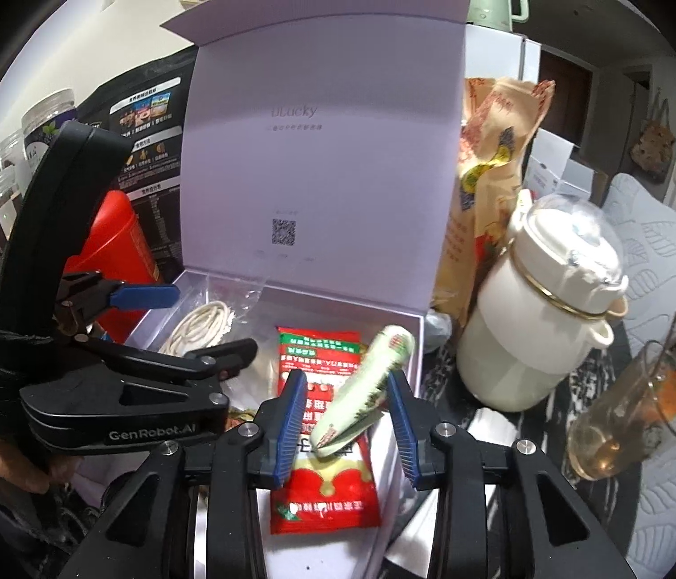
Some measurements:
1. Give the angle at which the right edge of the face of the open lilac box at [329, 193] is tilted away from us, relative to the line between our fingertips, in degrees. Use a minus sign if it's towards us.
-14
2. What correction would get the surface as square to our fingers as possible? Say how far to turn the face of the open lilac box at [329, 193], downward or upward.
Turn it upward by 9°
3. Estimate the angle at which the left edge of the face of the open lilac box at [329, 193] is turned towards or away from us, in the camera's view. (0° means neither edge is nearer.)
Away from us by 17°
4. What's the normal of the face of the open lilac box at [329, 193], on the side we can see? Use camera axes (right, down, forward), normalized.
(-0.27, 0.35, -0.90)
